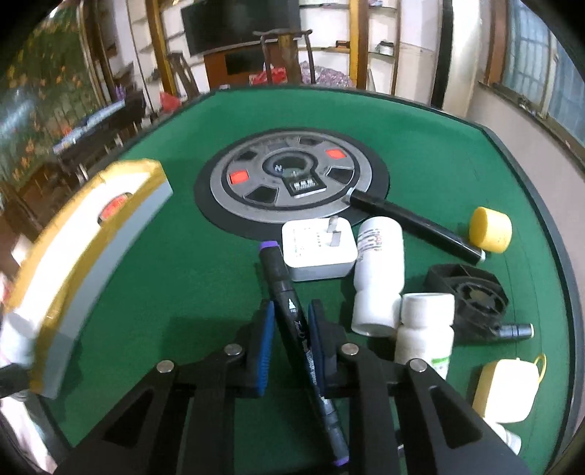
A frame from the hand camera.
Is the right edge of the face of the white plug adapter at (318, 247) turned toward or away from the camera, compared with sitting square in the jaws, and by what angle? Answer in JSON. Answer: {"direction": "toward", "degrees": 5}
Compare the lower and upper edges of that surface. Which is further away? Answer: Upper
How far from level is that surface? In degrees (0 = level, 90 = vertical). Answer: 5°
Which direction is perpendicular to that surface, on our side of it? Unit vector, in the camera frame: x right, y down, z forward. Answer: x=-0.08, y=-0.57, z=-0.82
